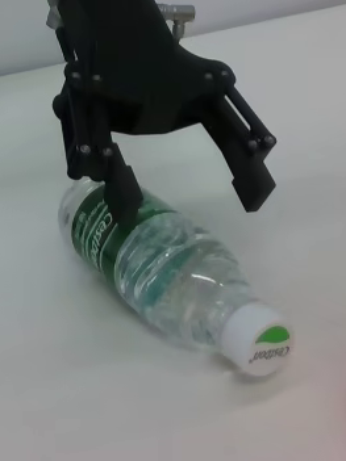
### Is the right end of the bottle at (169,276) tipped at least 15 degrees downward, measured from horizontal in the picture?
Yep.

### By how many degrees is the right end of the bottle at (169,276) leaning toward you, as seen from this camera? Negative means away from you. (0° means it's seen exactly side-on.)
37

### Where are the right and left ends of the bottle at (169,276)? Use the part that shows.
(288,357) and (60,201)

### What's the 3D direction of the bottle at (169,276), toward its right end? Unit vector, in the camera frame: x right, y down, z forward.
(0.68, 0.42, -0.61)

